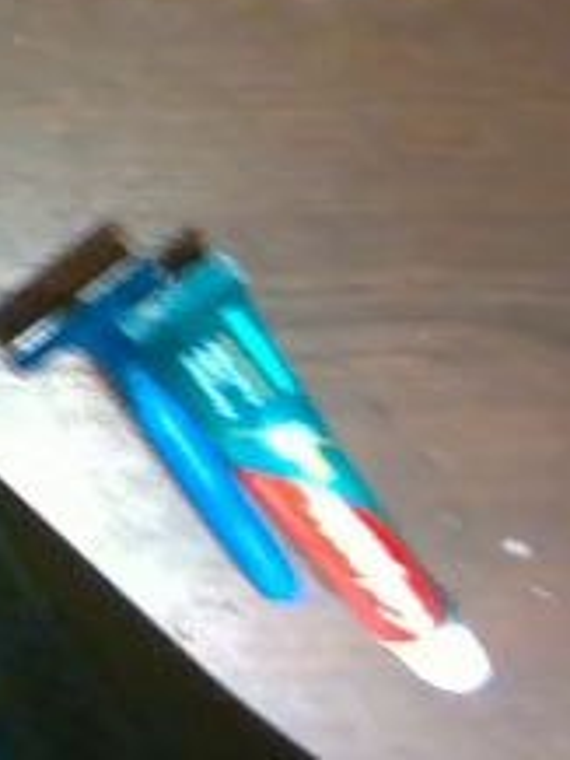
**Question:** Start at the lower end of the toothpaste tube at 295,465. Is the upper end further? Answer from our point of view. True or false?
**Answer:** false

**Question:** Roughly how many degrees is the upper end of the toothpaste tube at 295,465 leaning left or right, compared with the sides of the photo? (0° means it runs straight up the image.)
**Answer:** 36° left

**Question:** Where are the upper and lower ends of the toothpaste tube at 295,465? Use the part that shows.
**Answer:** 158,277 and 463,693

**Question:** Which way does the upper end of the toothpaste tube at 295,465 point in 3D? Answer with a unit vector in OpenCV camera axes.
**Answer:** x=-0.41, y=-0.68, z=-0.61

